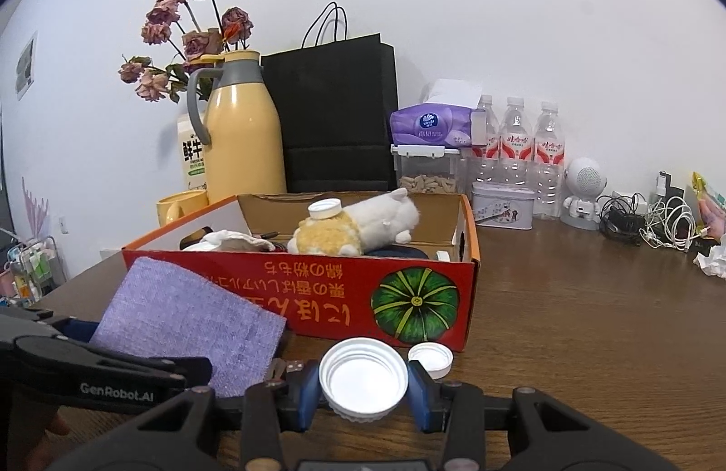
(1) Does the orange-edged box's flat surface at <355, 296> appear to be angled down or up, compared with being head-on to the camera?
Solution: down
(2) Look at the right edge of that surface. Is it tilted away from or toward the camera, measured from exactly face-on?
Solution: toward the camera
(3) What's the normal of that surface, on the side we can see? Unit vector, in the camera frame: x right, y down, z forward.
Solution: x=-0.23, y=0.34, z=-0.91
